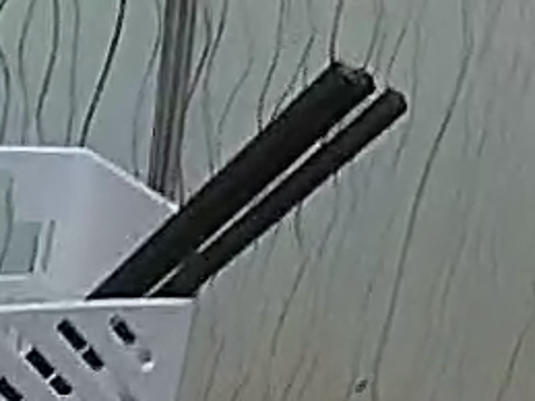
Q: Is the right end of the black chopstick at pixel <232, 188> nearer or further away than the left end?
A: Nearer.
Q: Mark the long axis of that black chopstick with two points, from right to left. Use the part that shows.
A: <360, 66> and <103, 309>
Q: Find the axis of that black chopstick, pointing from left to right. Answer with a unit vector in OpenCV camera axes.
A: (0.71, -0.64, -0.30)
